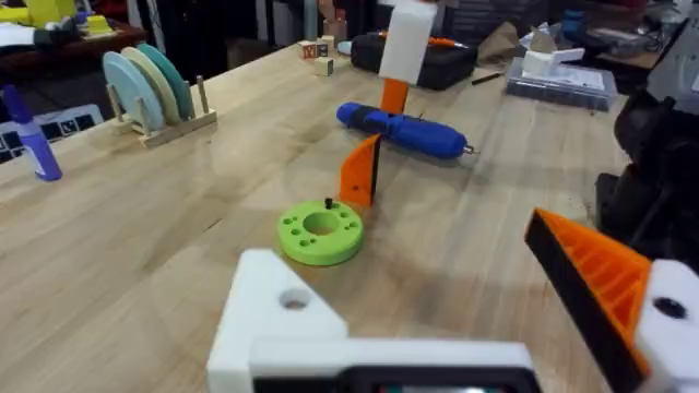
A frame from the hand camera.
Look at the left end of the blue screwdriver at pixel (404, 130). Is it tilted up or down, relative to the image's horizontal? up
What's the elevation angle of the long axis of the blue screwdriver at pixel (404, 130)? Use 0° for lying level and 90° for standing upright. 2 degrees
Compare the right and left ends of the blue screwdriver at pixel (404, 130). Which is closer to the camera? right
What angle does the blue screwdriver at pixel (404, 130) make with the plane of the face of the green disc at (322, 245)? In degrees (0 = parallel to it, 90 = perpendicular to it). 2 degrees
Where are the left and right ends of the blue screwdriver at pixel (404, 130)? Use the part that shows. (337, 110) and (473, 152)
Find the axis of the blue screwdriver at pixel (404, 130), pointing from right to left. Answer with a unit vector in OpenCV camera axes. (-0.82, -0.35, 0.46)
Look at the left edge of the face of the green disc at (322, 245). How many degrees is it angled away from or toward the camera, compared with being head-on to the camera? 0 degrees
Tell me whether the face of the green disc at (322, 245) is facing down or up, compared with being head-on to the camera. up
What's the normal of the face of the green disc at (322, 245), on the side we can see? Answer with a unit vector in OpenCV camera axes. (0.05, -0.80, -0.60)
